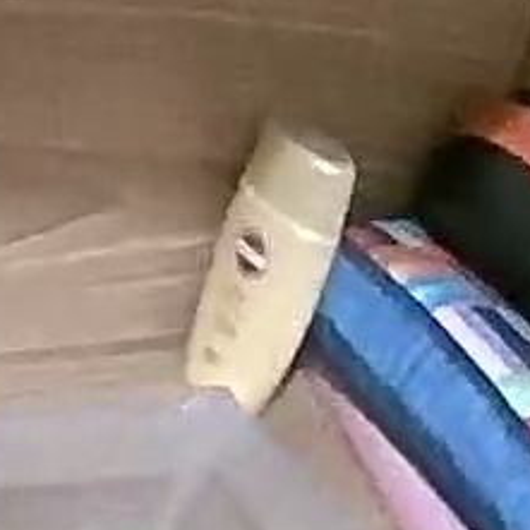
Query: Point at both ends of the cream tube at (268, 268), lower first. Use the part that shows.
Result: (221, 403) and (311, 131)
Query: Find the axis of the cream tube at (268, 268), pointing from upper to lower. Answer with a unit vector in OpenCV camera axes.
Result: x=-0.31, y=0.86, z=0.40
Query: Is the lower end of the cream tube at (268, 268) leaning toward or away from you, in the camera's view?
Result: away
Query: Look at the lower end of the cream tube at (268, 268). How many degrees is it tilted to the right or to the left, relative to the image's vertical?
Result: left by 18 deg
